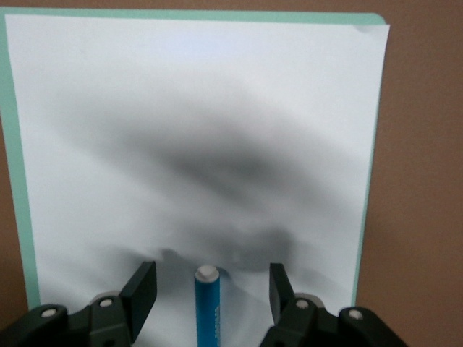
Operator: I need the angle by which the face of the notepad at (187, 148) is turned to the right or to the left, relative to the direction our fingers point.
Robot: left by 1 degree
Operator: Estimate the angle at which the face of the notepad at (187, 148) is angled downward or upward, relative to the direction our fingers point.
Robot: down by 4 degrees
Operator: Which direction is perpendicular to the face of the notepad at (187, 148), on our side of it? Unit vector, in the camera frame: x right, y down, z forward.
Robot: [-0.02, 0.19, -0.98]
